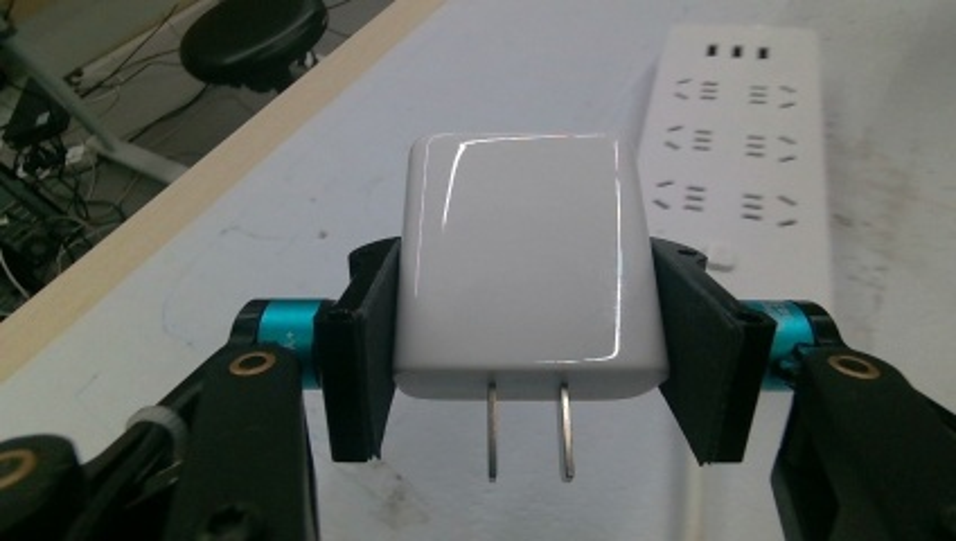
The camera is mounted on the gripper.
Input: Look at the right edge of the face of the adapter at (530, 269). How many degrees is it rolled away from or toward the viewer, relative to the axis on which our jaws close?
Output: Toward by 4 degrees.
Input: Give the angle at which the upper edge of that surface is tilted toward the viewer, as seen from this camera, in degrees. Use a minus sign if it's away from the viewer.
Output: -22
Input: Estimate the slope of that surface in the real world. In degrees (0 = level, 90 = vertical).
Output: 14 degrees.
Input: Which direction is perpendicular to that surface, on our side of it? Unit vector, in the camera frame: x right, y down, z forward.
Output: (-0.06, -0.38, -0.92)
